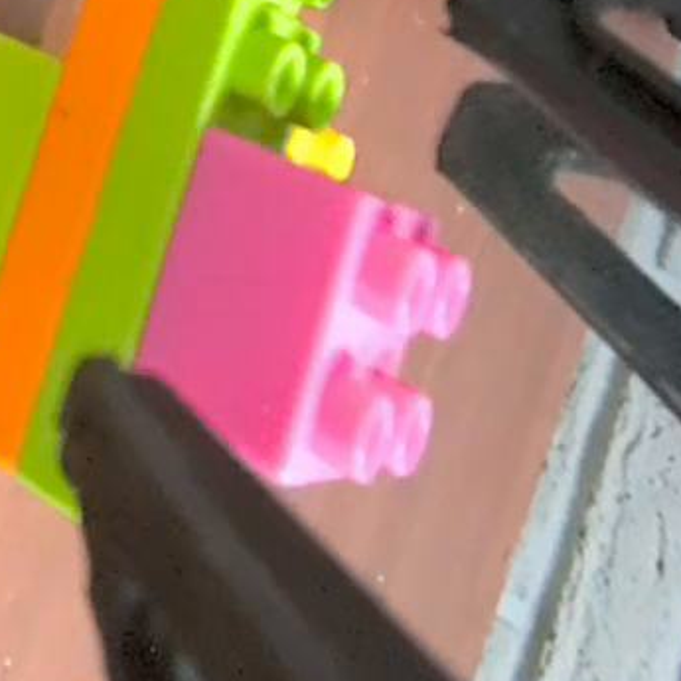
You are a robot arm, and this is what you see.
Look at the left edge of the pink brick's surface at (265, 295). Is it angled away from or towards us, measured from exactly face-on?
away

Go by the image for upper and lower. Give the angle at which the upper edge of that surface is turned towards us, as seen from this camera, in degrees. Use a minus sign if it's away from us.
2

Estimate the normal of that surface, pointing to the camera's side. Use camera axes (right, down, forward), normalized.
x=-0.25, y=0.05, z=-0.97

